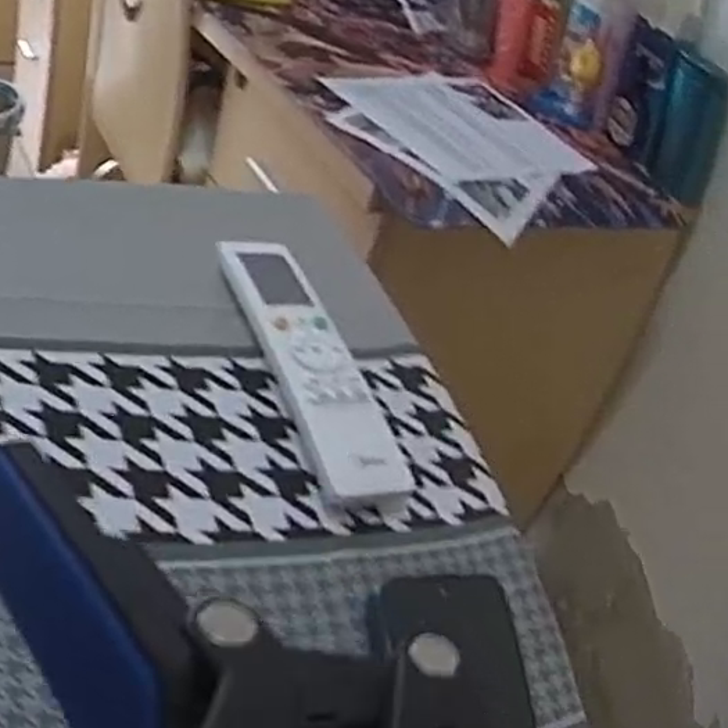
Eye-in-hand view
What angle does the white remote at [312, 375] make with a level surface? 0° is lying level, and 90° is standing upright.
1 deg
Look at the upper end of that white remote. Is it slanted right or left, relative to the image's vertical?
Left
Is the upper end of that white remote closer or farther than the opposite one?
Farther
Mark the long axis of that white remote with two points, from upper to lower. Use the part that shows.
[245, 227] and [367, 527]
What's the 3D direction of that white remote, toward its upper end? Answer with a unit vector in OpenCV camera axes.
[-0.38, -0.66, 0.65]
